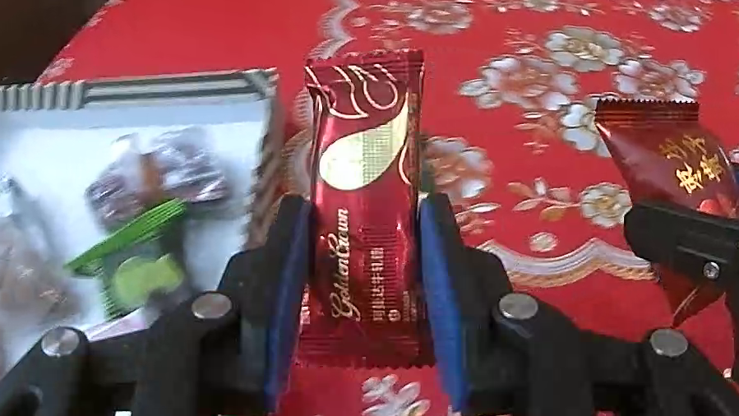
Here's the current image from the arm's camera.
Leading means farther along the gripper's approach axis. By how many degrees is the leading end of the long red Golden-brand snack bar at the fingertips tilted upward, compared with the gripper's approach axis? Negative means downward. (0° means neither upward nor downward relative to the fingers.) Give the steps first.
Ends: upper [362, 50]; lower [367, 365]
Axis, lower to upper (right, down, forward): (-0.02, -0.97, 0.22)
Fingers: (-0.03, -0.50, 0.87)
Result: 47
